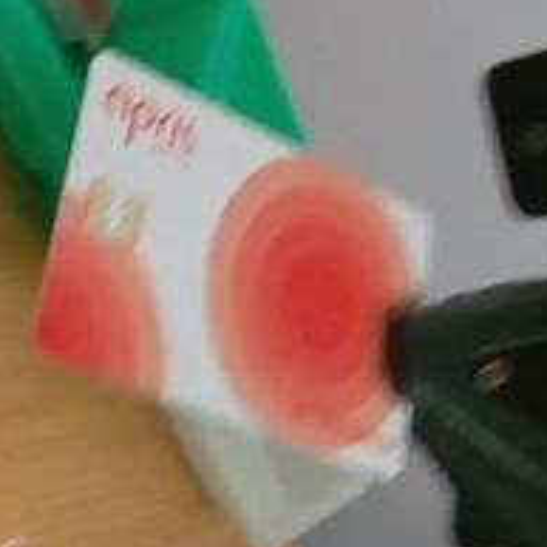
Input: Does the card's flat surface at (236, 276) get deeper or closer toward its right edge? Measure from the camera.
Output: deeper
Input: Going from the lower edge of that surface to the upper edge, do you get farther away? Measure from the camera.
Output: yes
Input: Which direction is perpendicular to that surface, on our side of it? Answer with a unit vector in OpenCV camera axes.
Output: [0.68, -0.12, -0.72]
